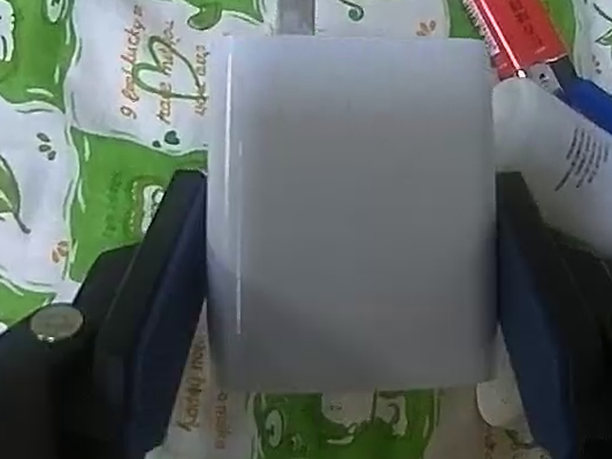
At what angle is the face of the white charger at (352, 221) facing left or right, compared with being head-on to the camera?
right by 5°
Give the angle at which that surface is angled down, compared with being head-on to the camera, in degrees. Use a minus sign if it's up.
8
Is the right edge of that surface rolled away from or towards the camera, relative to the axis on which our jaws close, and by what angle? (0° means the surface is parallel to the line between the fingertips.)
away from the camera by 4°
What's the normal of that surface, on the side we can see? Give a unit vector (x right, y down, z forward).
x=0.01, y=0.15, z=-0.99
